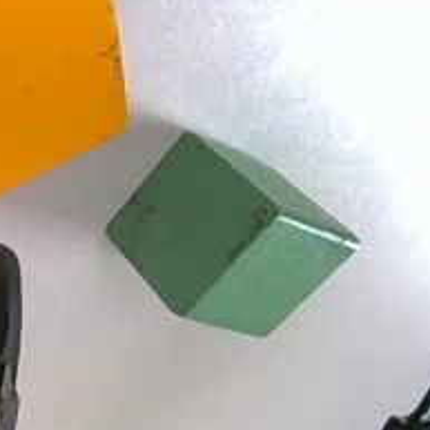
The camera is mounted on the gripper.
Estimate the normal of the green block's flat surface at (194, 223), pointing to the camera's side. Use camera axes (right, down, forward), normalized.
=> [-0.53, -0.20, -0.83]
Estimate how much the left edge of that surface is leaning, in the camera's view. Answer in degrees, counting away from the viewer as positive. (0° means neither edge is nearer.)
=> 34
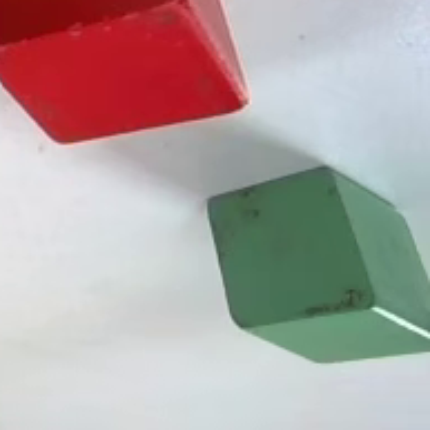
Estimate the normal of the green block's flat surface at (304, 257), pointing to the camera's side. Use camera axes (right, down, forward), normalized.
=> [-0.51, -0.23, -0.83]
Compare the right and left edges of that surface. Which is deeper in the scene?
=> left
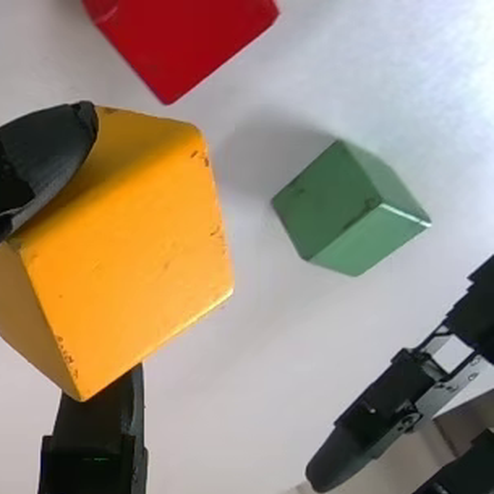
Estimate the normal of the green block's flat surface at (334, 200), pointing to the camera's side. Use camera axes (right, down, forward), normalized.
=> [-0.61, -0.21, -0.77]
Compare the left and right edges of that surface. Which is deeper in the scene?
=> left
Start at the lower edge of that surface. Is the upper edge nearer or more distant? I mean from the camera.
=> more distant
